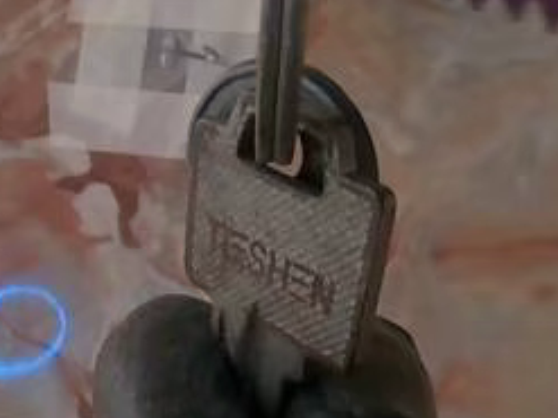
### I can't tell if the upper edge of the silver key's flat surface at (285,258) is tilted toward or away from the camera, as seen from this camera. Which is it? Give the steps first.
Normal (right, down, forward): (-0.56, 0.14, -0.82)
Result: Toward the camera.

